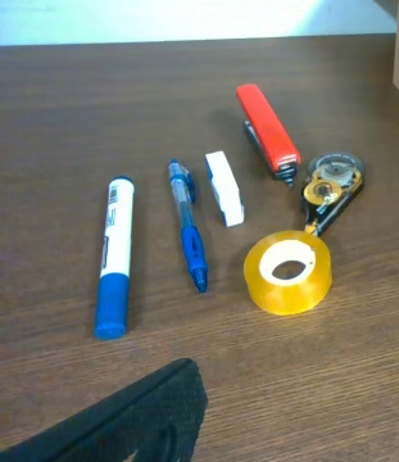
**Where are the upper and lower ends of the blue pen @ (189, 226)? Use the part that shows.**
(176, 159) and (201, 292)

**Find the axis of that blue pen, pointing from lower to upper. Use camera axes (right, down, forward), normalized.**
x=-0.13, y=-0.66, z=0.74

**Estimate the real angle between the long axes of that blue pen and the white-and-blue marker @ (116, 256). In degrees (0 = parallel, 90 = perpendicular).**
5°

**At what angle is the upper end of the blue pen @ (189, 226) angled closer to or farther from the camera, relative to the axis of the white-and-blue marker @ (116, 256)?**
farther by 3°

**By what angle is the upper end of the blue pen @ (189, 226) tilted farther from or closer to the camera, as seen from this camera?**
farther by 50°

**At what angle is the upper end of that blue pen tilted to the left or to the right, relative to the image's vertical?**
left by 11°

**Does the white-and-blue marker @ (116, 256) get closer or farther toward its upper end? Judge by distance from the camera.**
farther

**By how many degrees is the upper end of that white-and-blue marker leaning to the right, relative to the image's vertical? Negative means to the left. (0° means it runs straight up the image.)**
4

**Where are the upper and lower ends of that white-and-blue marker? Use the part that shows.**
(121, 176) and (110, 338)

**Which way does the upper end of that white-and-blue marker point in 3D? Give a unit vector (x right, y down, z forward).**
x=-0.06, y=-0.71, z=0.70

